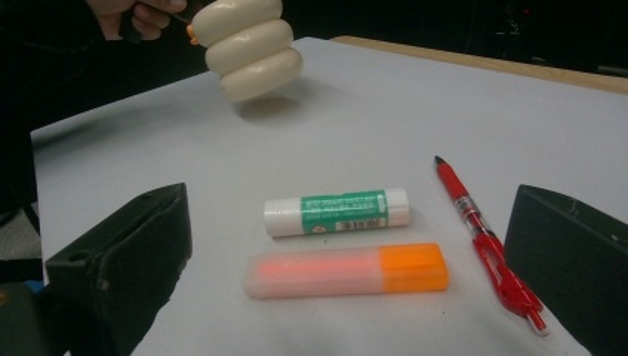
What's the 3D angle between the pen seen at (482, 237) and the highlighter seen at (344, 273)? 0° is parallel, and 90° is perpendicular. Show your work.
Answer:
Ends: lower (537, 336); upper (437, 155)
Axis, upper to lower (right, down, forward): [0.00, 0.61, -0.80]
Other ends: right (447, 266); left (245, 278)
Other axis, left to right: [0.99, -0.09, -0.11]
Result: 88°.
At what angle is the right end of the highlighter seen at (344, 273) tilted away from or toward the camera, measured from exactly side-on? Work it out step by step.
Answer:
Ends: right (447, 266); left (245, 278)
Axis, left to right (right, down, forward): [0.99, -0.09, -0.11]
Result: 3° toward.
